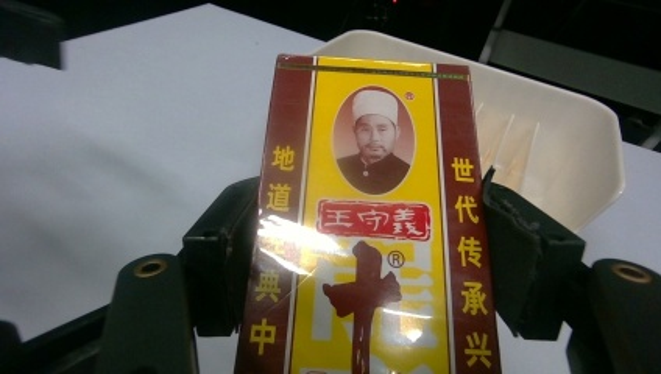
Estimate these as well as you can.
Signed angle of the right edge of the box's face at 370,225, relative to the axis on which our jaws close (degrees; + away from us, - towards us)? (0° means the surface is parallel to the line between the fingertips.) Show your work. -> Normal (right, down, forward): (0.02, -0.34, -0.94)
Line between the fingertips: (1.00, 0.01, 0.01)
Result: 0
